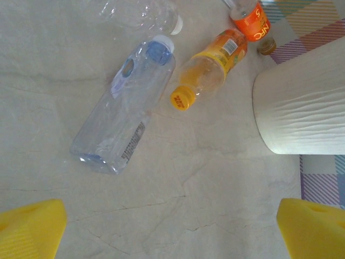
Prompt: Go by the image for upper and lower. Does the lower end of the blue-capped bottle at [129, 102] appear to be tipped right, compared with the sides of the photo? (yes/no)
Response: no

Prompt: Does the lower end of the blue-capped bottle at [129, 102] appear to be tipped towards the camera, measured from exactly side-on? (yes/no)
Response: yes

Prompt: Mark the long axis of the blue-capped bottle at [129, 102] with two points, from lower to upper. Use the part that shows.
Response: [91, 168] and [167, 37]

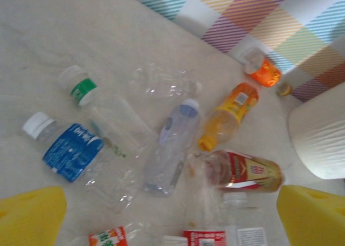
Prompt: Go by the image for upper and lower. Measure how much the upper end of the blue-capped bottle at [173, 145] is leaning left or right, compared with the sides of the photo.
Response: right by 23 deg

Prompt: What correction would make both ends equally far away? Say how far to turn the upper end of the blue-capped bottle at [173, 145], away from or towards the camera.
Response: turn it towards the camera by 37 deg

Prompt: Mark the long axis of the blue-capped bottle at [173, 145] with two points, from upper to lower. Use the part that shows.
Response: [192, 99] and [152, 193]

